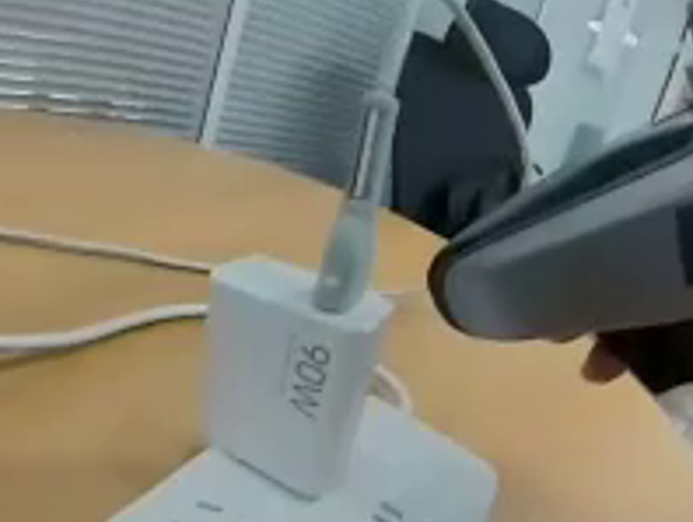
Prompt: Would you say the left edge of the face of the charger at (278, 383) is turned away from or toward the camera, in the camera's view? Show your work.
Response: Normal (right, down, forward): [-0.36, 0.21, -0.91]
Result: Away

